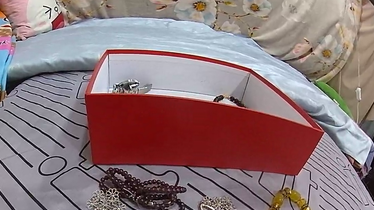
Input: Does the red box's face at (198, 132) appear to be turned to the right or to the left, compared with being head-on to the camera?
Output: To the right
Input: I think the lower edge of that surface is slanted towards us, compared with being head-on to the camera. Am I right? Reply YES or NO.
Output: NO
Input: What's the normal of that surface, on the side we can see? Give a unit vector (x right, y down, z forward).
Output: (0.21, 0.47, -0.86)
